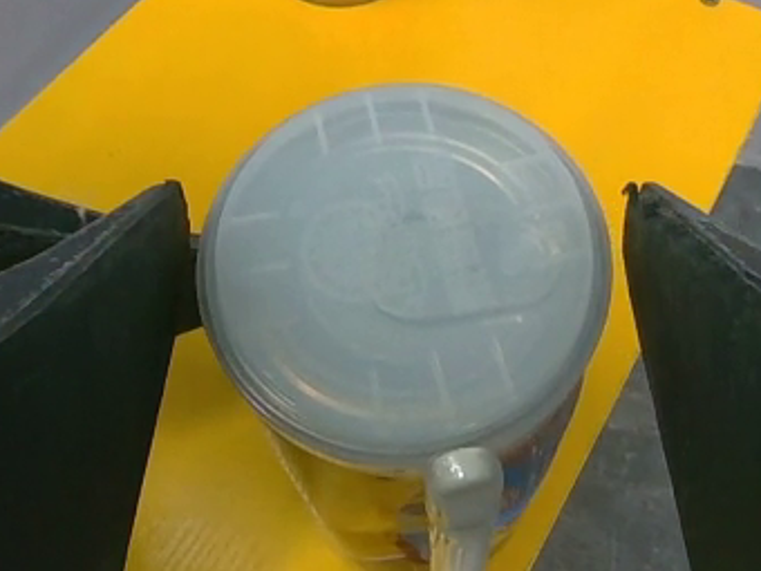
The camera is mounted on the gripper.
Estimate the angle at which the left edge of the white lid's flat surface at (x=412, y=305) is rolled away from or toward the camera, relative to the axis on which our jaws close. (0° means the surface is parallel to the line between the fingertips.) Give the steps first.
Normal (right, down, forward): [-0.08, -0.37, -0.93]
Line between the fingertips: [1.00, 0.00, -0.03]
Result: 3° away from the camera
